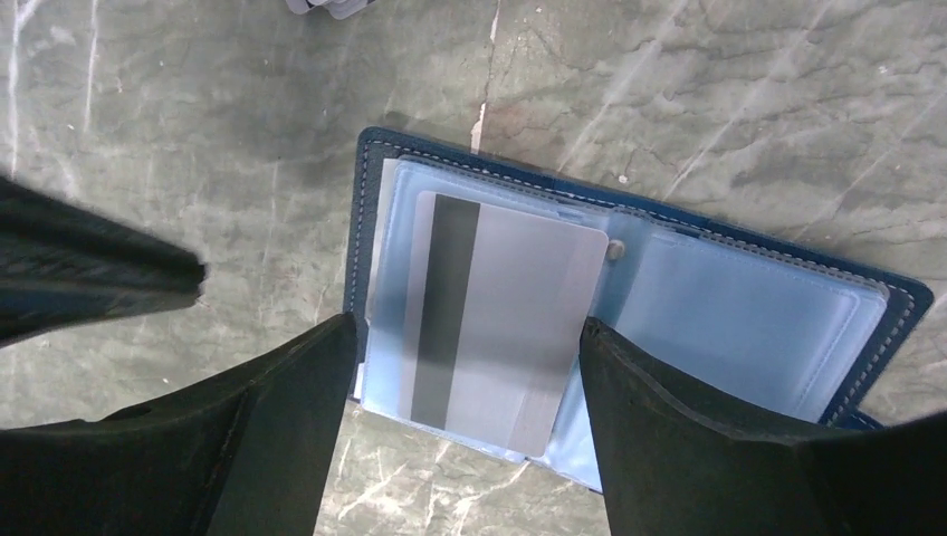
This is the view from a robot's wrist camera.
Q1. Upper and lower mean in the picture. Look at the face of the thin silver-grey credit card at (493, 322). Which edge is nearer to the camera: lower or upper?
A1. the upper edge

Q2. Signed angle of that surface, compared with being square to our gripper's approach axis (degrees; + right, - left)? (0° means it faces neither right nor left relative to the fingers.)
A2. -14

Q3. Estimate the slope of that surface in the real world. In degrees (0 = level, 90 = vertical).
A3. 0°

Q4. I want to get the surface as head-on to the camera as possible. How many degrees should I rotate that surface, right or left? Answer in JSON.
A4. {"turn": "right", "degrees": 13}

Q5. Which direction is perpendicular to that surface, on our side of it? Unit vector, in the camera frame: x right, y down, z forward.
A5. (-0.23, 0.37, -0.90)

